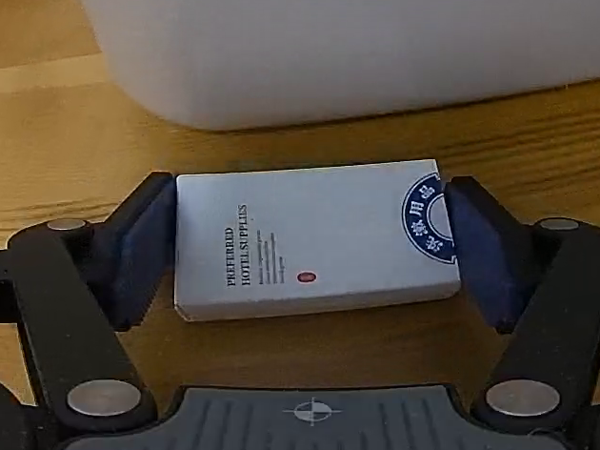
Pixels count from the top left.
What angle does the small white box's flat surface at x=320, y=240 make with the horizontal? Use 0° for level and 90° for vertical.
8 degrees.
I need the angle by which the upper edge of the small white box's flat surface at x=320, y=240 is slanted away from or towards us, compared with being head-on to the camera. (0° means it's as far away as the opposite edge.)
Away from us by 17 degrees.
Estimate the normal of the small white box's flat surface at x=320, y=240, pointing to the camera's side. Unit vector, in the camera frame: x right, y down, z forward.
[-0.02, -0.32, -0.95]
